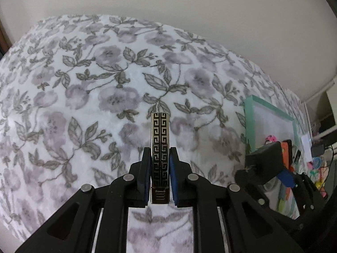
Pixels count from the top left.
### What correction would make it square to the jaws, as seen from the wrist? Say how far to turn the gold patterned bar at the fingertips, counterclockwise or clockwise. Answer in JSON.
{"turn": "clockwise", "degrees": 1}

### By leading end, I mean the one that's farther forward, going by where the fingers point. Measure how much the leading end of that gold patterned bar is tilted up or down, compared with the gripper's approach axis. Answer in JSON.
{"direction": "up", "degrees": 55}

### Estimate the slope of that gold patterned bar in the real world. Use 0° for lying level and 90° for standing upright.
2°

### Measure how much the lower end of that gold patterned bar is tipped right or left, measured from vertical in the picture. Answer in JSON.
{"direction": "right", "degrees": 1}

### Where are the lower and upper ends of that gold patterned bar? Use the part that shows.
column 160, row 203 and column 159, row 112

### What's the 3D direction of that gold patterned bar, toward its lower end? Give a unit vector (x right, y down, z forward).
(0.04, 0.96, -0.27)

